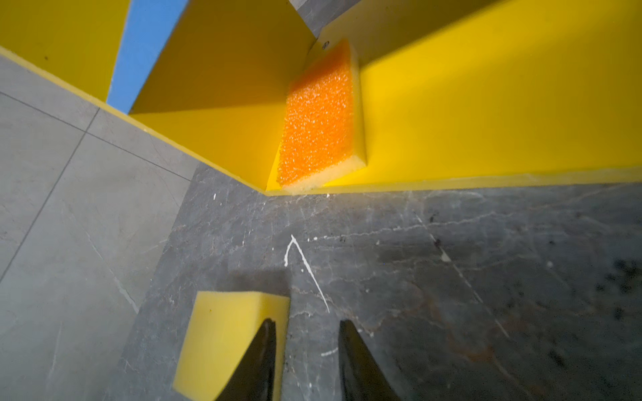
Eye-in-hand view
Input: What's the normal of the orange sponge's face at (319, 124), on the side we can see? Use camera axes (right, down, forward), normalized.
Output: [-0.60, -0.35, -0.72]
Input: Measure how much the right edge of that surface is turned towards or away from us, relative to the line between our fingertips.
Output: 40 degrees towards.
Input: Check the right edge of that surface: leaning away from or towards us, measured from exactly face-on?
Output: Towards.
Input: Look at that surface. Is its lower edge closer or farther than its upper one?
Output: Closer.
